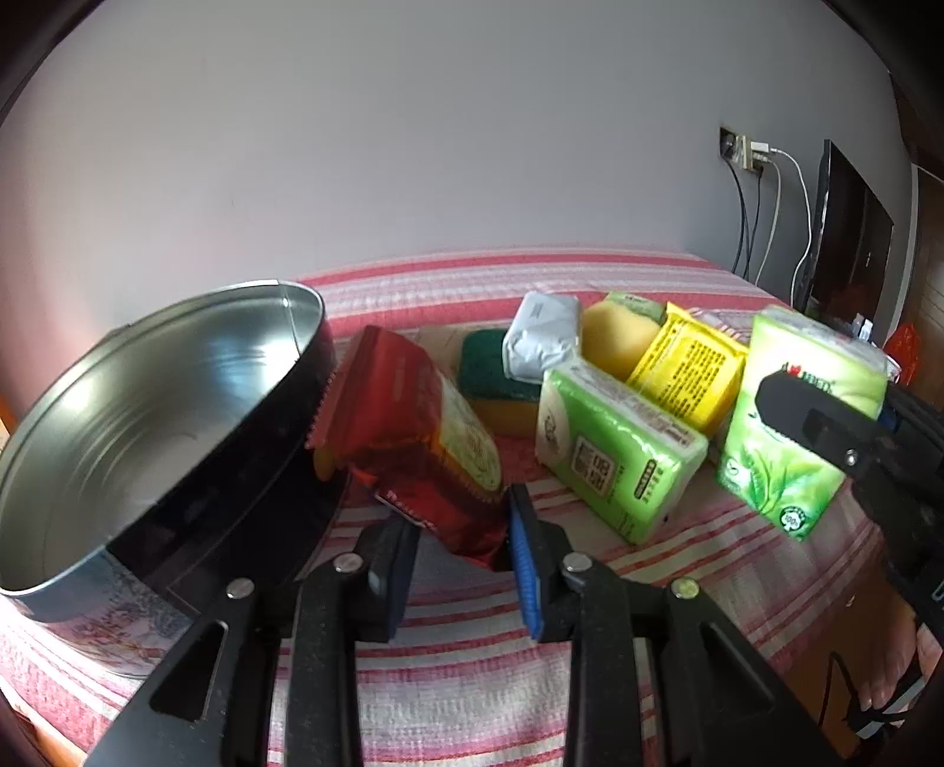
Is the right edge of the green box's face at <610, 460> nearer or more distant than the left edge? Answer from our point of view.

Nearer.

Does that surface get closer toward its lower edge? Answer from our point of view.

No.

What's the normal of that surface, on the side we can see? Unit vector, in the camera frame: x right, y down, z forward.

x=-0.82, y=0.29, z=-0.49

